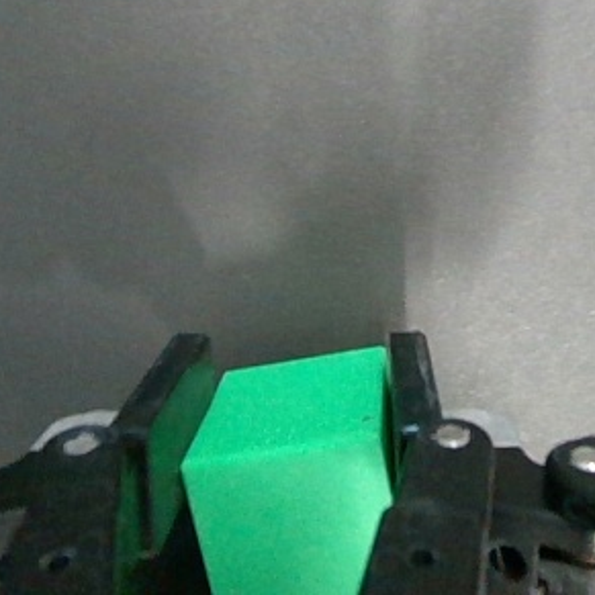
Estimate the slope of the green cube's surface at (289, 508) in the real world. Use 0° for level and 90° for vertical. 2°.
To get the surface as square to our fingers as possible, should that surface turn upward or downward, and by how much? Turn it 5° up.
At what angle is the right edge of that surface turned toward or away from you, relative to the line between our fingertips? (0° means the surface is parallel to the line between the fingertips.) 2° toward.
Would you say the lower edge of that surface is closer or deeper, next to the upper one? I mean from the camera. Deeper.
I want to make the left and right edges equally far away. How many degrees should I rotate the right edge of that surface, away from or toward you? Turn it 7° away from me.
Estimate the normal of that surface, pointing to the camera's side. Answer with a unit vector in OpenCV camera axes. (-0.09, 0.39, -0.92)
